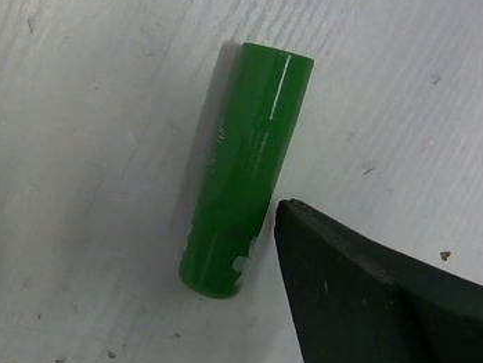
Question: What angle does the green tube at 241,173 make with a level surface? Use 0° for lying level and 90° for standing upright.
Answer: 0°

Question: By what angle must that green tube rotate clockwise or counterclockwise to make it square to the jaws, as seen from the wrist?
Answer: turn it 19° CCW

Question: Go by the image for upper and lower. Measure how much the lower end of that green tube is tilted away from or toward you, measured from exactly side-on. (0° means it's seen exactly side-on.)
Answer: 9° away

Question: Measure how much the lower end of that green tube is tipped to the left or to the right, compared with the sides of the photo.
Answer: 16° left

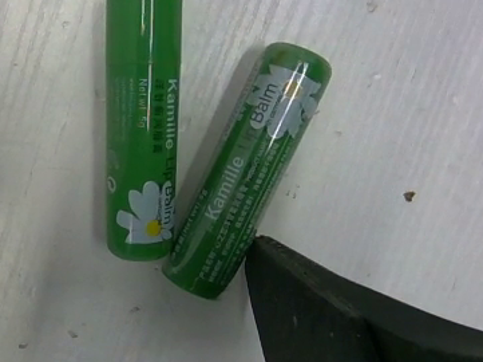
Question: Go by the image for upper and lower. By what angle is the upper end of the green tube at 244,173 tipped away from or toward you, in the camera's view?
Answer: 3° toward

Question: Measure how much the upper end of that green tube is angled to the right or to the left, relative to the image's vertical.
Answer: 25° right

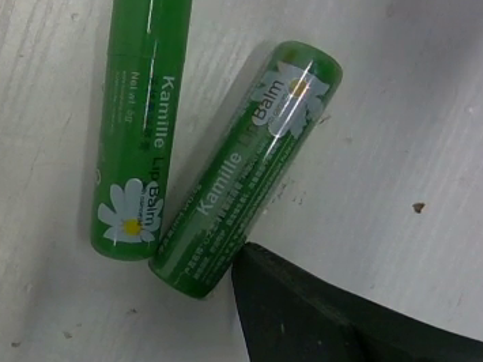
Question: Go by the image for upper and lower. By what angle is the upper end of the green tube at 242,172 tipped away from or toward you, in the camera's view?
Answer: 1° toward

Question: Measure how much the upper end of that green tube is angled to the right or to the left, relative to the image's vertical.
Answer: 31° right

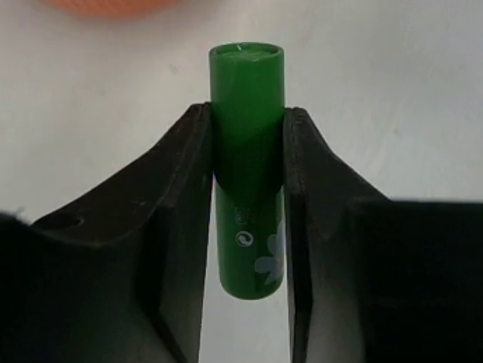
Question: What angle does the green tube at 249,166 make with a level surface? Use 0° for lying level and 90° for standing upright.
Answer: 22°

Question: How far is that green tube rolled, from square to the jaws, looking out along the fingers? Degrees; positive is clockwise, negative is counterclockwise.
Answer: 0

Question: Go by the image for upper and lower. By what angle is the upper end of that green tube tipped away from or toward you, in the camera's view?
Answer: 25° toward

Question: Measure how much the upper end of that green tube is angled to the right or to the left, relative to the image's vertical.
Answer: 1° left

